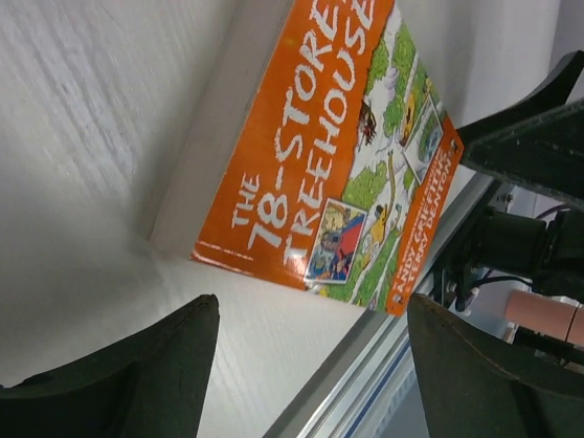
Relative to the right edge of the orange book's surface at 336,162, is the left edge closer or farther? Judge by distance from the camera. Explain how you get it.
Normal (right, down, forward): x=0.75, y=0.21, z=-0.62
Result: Closer
